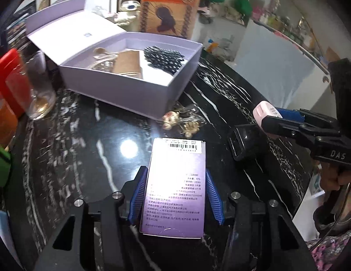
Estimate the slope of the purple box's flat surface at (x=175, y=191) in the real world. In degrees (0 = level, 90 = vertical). 6 degrees
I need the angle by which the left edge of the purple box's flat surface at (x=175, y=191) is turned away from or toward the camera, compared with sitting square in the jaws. Toward by 1 degree
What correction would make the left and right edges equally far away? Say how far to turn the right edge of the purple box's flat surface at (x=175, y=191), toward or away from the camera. Turn it toward the camera by 2 degrees
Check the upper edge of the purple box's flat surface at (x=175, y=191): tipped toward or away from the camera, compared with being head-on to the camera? Away
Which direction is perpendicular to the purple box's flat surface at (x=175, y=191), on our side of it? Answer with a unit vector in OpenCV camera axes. [0.04, -0.54, -0.84]
